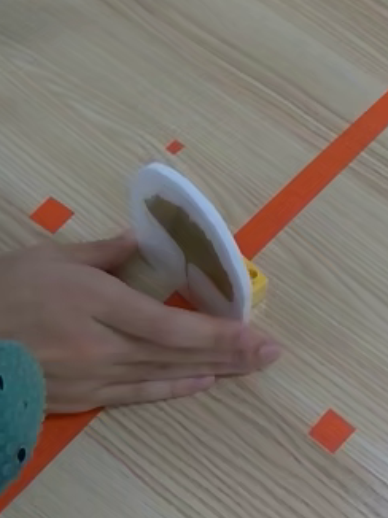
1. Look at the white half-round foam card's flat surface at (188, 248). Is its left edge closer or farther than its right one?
farther
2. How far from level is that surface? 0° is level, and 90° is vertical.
84°
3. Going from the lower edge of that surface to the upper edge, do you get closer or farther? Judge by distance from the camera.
closer
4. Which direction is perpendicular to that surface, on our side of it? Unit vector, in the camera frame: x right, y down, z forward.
x=-0.76, y=0.53, z=-0.39
